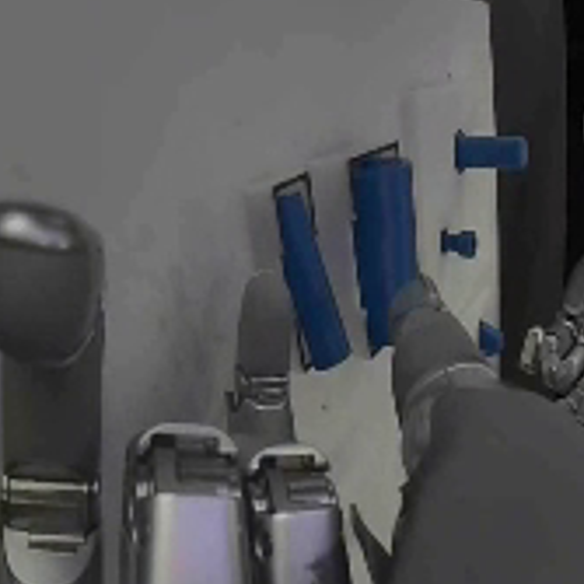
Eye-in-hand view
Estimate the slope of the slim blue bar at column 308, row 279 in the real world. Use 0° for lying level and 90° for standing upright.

9°

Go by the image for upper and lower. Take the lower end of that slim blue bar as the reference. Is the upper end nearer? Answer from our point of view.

Yes

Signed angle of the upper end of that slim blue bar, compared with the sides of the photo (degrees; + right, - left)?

-16

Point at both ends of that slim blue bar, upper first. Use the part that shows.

column 283, row 191 and column 333, row 366

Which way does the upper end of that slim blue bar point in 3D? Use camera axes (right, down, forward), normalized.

x=-0.34, y=-0.92, z=-0.18

